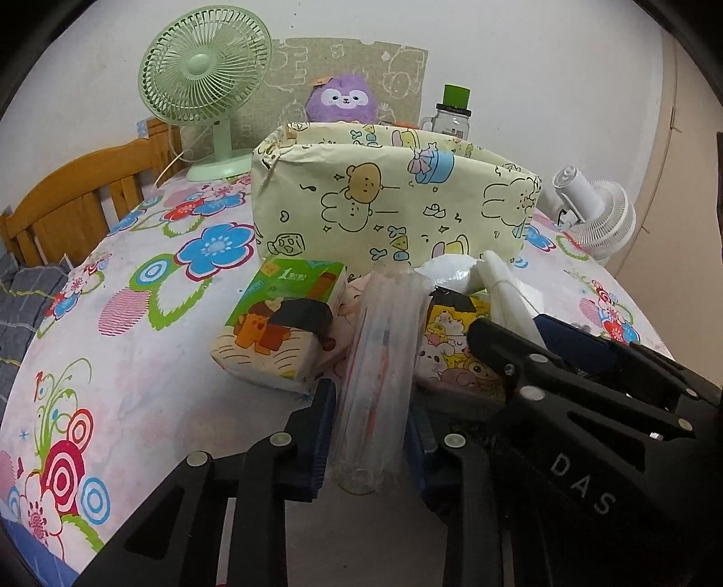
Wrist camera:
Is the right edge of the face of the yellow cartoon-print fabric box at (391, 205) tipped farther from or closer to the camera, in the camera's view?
farther from the camera

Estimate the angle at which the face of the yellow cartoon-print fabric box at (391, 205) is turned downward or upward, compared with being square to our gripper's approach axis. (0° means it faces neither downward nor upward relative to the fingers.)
downward by 32°

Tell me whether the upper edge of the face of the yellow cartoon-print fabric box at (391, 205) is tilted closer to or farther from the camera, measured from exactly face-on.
closer to the camera

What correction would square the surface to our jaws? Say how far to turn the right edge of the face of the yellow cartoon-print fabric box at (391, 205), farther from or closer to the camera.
turn it closer to the camera by 11°

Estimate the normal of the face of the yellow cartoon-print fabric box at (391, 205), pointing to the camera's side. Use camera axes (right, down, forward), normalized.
[0.19, 0.67, -0.71]

